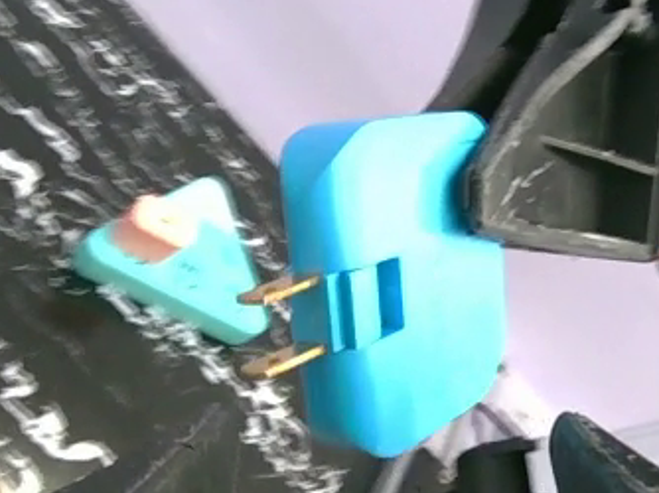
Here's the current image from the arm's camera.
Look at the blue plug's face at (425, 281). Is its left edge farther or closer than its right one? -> Closer.
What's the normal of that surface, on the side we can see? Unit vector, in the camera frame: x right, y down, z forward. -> (0.68, 0.04, -0.73)
